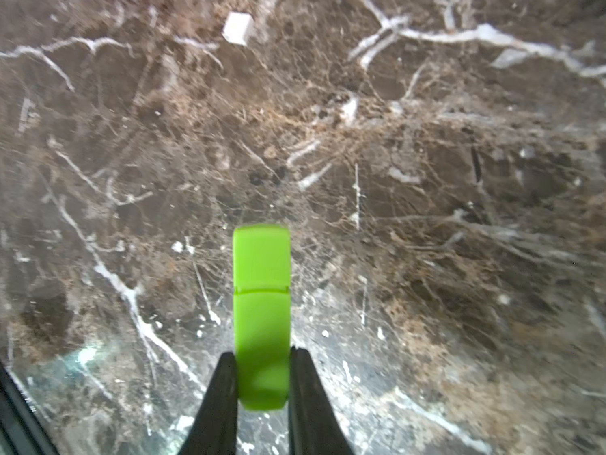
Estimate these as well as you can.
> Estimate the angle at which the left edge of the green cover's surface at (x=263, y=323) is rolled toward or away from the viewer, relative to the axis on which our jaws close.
1° toward.
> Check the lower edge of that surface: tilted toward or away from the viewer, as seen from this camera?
Away.
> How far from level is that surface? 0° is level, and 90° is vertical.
28°.
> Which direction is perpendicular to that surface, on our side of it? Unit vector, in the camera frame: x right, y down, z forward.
[0.15, 0.16, -0.98]
